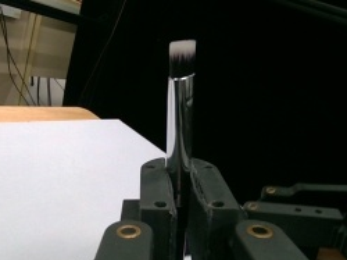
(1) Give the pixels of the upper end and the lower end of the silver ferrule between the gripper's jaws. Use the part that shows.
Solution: (x=181, y=74) and (x=179, y=206)
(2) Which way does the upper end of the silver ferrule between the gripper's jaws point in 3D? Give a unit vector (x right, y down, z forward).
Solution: x=0.00, y=-0.98, z=-0.19
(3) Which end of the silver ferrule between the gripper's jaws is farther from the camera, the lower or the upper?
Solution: Lower
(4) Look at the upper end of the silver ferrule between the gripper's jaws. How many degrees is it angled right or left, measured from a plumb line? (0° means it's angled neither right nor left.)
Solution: Left by 23 degrees
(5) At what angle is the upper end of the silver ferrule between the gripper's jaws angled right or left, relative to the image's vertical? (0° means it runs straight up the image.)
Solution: Right by 1 degree
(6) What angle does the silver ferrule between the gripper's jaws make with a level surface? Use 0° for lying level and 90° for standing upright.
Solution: 67 degrees
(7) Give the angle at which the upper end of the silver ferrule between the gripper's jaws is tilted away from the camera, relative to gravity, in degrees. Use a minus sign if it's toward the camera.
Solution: 4
